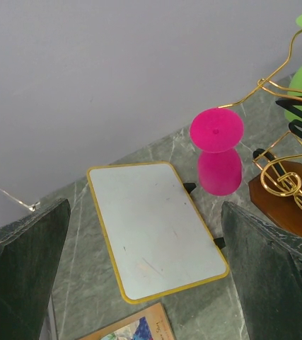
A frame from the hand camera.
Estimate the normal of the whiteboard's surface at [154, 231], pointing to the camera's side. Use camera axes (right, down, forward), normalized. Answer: (0.26, -0.70, -0.67)
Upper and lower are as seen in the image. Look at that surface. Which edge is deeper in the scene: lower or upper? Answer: upper
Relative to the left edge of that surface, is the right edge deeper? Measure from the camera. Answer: yes
